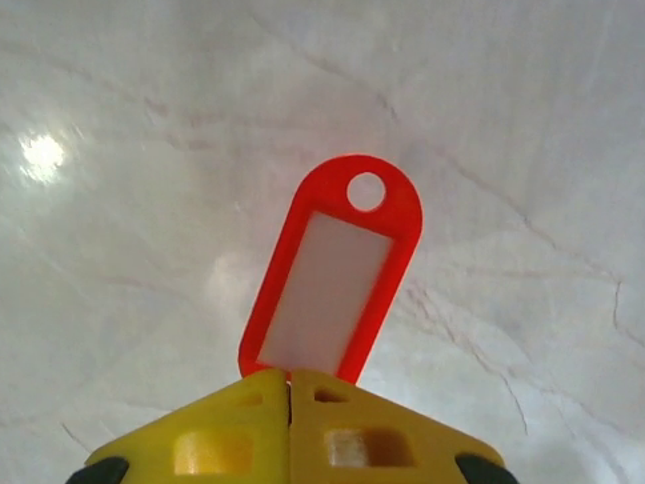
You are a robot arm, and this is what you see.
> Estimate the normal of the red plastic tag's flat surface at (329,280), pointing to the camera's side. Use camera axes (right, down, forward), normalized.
[0.12, 0.37, -0.92]
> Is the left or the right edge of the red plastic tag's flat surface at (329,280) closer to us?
left
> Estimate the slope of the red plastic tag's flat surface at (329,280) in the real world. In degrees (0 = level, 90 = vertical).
15 deg
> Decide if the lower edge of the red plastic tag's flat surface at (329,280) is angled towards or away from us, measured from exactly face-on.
away
